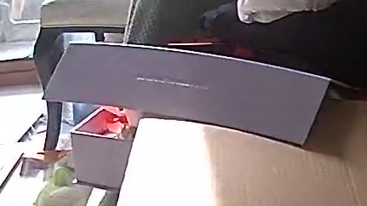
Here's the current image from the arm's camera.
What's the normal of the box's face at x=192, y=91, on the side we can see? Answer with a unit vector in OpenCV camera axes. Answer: [-0.30, -0.44, -0.85]
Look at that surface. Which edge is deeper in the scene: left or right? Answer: the left edge
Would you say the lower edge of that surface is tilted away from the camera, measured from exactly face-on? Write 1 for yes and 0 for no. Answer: 0
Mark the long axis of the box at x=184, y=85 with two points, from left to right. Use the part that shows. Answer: x=49, y=67 and x=318, y=119
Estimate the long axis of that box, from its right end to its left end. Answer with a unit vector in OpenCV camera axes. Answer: [-0.88, -0.22, 0.43]
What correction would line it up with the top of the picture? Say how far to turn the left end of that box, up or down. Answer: turn it down by 11 degrees
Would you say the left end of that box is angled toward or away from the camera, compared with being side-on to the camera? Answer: away from the camera
